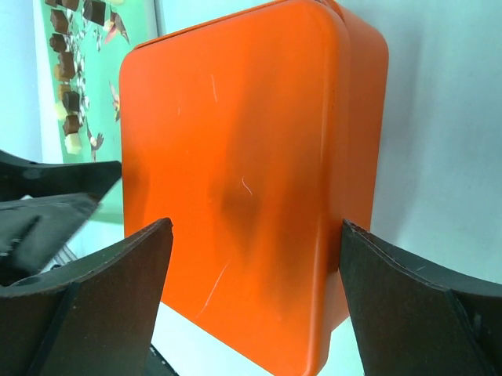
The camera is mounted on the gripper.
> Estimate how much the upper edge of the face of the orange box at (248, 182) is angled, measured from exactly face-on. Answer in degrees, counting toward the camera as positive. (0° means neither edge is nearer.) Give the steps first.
Normal (right, down, forward): (-0.67, 0.12, -0.73)
Result: 8
